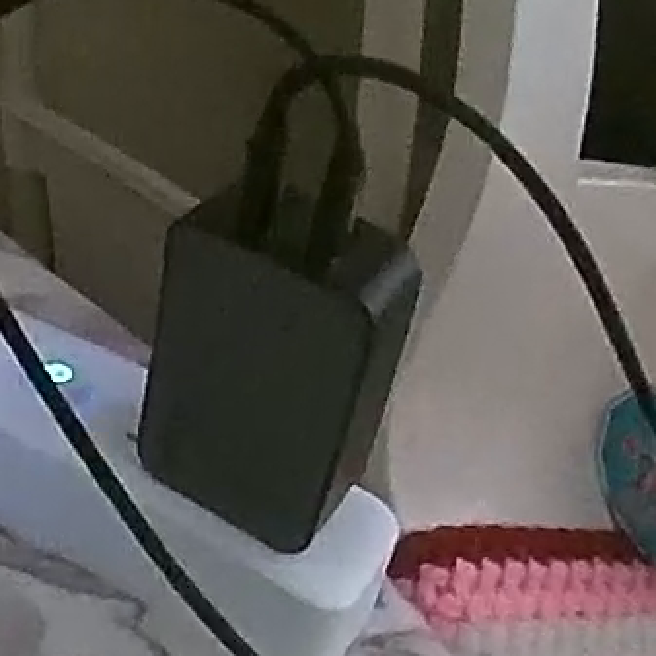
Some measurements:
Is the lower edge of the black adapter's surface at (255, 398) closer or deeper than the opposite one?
Deeper

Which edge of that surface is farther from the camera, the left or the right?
The left edge

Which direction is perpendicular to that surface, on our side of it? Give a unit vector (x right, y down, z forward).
x=-0.29, y=0.39, z=-0.87

